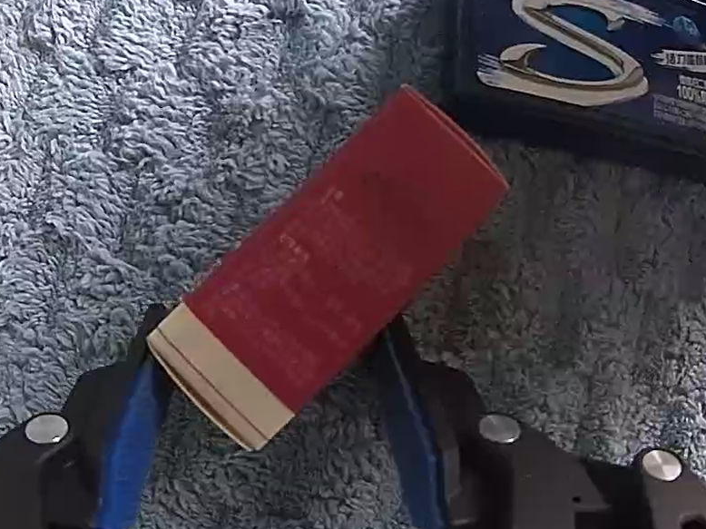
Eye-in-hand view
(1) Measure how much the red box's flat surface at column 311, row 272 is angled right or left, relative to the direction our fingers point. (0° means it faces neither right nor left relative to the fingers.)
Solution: 4° left.
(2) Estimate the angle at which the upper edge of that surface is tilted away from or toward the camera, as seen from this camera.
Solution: 0°.
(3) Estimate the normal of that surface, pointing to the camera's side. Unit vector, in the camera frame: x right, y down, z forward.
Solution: (0.08, -0.02, -1.00)
